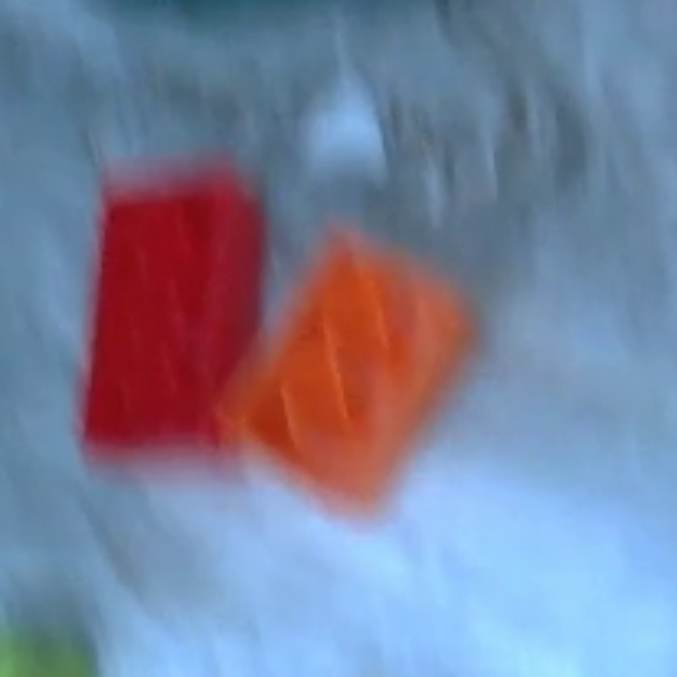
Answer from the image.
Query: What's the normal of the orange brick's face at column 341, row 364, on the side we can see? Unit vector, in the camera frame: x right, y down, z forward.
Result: [-0.40, -0.26, -0.88]
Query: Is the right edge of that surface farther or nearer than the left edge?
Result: Nearer.
